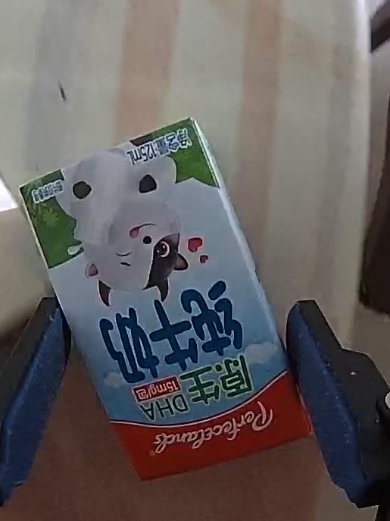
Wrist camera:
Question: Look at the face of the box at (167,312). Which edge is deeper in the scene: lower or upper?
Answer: The lower edge

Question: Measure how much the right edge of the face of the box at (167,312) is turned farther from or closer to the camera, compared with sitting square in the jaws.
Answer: Closer to the camera by 1°

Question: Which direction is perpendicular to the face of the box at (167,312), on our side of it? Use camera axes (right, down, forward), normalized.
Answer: x=0.03, y=0.08, z=-1.00

